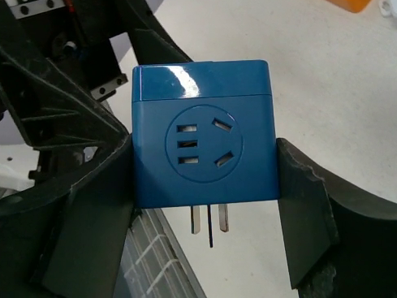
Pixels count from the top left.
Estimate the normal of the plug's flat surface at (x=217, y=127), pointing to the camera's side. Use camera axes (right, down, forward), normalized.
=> [-0.02, -0.04, -1.00]
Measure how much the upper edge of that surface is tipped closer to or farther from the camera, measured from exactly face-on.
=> farther from the camera by 6°
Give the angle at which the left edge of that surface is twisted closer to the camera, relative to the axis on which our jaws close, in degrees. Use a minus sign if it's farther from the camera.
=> 3
